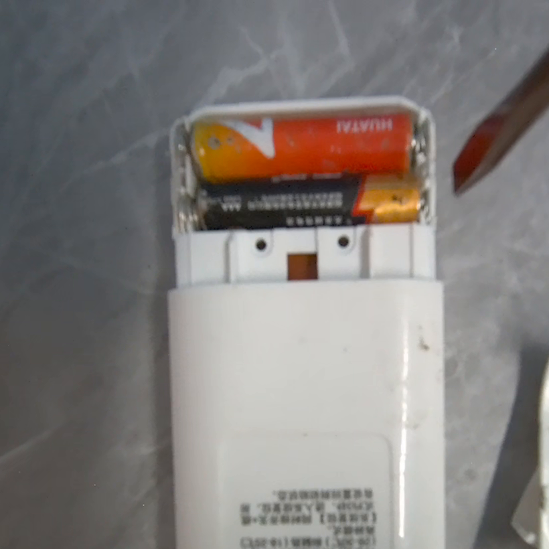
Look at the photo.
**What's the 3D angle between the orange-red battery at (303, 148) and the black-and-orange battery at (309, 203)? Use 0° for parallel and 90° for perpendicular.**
2°

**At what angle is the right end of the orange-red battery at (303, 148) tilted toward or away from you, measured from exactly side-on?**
toward by 5°

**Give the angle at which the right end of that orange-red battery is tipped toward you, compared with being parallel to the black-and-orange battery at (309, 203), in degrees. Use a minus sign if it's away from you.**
0

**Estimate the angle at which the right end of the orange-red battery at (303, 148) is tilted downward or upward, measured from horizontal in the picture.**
up by 1°

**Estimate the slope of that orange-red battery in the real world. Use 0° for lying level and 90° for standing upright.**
3°

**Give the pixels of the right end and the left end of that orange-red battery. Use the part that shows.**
(412, 146) and (192, 149)

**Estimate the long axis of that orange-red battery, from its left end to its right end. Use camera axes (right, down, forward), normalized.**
x=0.99, y=-0.01, z=-0.15

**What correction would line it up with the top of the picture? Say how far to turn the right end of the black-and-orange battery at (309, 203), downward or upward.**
turn it down by 3°

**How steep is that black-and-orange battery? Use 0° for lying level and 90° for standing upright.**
2°

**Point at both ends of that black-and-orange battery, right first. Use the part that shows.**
(421, 196) and (198, 209)

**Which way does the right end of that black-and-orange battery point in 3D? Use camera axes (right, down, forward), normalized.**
x=0.99, y=-0.05, z=-0.15

